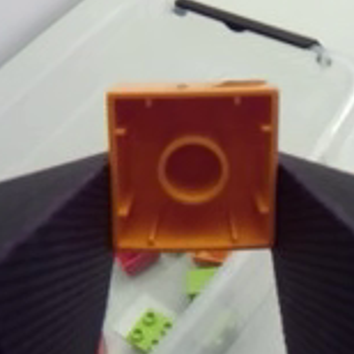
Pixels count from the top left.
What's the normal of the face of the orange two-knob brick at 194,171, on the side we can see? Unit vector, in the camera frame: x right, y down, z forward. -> [-0.03, 0.24, -0.97]
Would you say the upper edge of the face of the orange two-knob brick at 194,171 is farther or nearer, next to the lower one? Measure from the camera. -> nearer
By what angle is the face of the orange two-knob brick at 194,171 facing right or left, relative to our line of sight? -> 0 deg
